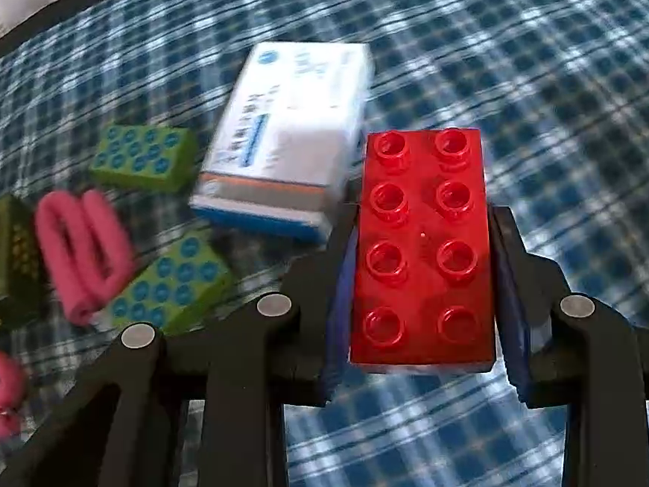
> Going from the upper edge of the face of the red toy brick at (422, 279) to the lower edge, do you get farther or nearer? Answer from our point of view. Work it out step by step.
Normal (right, down, forward): (-0.20, -0.34, -0.92)
Result: Nearer
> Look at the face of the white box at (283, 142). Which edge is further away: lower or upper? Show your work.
Normal (right, down, forward): (-0.24, -0.36, -0.90)
Result: The upper edge
